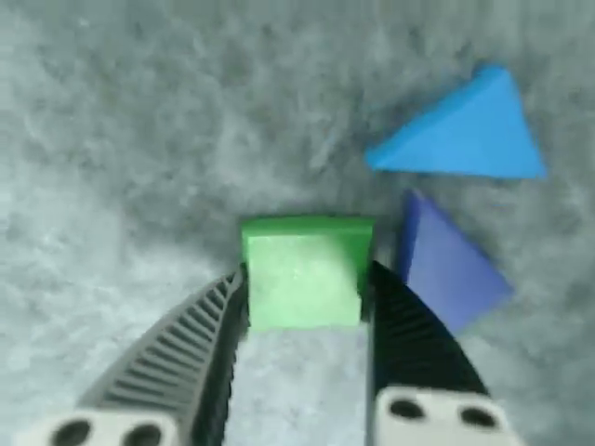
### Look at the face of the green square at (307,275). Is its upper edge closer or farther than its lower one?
closer

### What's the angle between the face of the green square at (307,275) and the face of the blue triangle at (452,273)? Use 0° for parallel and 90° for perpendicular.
2°

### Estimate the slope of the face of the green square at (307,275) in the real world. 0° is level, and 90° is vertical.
3°

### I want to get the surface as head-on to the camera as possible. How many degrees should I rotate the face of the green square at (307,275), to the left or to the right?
turn it left by 7°

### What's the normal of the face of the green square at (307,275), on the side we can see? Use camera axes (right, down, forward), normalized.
(0.08, 0.47, -0.88)

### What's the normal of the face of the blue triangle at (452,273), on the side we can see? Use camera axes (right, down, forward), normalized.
(0.12, 0.47, -0.88)

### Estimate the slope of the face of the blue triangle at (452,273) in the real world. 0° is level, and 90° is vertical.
3°

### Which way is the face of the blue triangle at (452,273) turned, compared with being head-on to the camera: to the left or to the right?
right

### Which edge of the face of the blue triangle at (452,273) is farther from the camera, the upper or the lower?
lower

